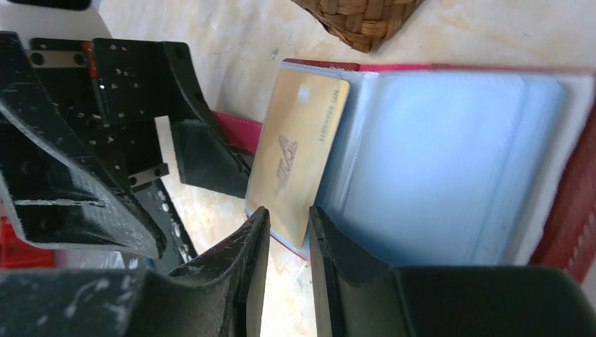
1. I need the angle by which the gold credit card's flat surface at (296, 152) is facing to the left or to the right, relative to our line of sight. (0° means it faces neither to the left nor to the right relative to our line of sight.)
46° left.
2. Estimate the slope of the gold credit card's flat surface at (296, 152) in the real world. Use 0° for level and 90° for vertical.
3°.
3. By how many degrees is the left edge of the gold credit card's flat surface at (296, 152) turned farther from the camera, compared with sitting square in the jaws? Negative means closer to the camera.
46
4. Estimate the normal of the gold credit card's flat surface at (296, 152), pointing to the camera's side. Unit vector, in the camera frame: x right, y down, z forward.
x=-0.72, y=-0.02, z=-0.70
